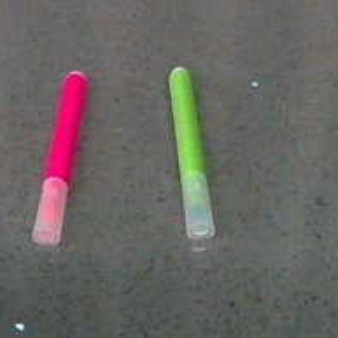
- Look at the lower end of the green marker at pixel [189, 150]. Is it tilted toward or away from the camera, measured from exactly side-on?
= Toward the camera.
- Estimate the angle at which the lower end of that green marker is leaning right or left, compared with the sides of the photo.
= 8 degrees right.
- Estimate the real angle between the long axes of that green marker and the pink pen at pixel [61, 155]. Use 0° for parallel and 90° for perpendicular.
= 5 degrees.
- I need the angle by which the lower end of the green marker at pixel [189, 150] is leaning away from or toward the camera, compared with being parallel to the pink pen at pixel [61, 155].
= 0 degrees.
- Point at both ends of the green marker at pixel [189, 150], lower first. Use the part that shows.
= [202, 239] and [177, 67]
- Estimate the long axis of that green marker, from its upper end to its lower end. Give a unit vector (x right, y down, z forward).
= x=0.07, y=0.74, z=-0.67
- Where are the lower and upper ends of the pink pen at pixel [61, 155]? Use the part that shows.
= [44, 245] and [77, 72]
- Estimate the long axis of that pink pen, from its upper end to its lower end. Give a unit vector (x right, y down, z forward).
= x=-0.02, y=0.74, z=-0.67
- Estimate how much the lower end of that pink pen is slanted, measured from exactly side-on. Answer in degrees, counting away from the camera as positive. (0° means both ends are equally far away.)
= -43
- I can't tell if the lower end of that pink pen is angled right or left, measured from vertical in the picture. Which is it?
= Left.
